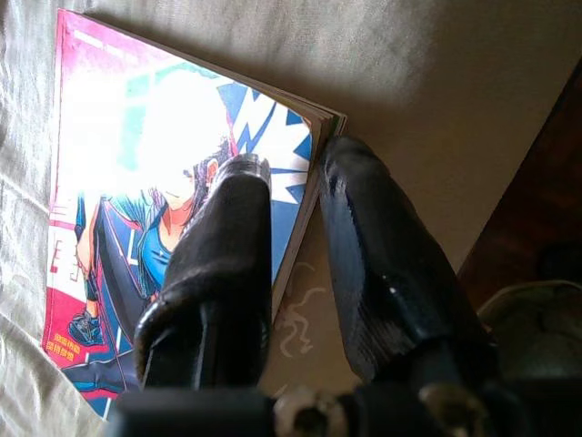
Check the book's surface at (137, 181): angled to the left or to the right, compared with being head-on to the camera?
to the left
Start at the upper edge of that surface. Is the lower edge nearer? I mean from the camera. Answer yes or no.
no
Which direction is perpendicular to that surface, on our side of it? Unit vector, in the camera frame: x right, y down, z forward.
(-0.53, 0.18, -0.83)
